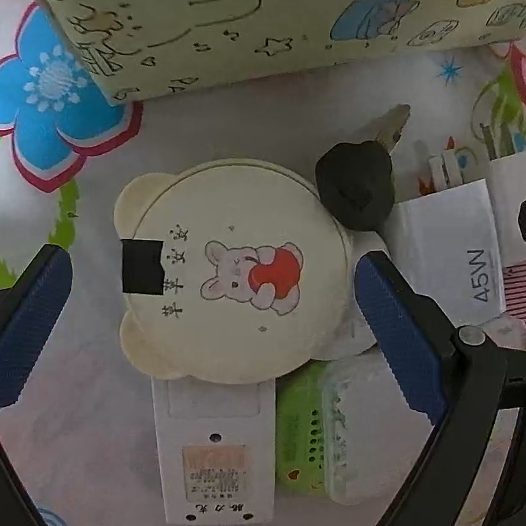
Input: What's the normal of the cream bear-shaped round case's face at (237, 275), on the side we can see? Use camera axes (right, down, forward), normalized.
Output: [0.10, 0.03, -0.99]
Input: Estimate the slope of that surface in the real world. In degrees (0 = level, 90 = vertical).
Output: 2°
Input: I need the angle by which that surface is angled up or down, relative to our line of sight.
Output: 3° down
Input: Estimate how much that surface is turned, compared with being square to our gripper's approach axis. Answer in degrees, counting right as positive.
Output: -3
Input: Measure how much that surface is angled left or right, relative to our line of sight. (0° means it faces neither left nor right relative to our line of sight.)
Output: 2° right
